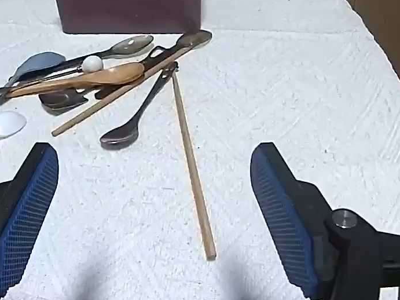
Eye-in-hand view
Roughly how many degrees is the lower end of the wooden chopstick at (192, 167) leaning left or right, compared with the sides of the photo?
12 deg right
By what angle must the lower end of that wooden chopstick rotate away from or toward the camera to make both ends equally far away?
turn it 45 deg away from the camera
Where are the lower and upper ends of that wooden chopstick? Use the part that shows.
(211, 260) and (172, 73)
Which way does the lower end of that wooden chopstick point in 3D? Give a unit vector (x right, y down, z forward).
[0.17, 0.70, -0.69]
